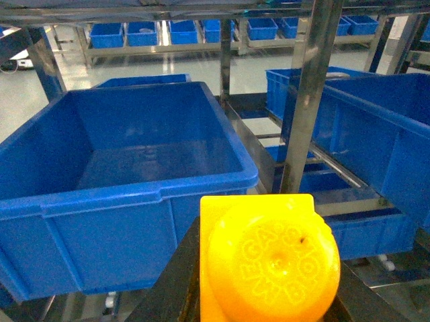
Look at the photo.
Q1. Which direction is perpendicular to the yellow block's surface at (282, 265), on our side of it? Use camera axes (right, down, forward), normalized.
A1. [0.03, -0.33, -0.94]

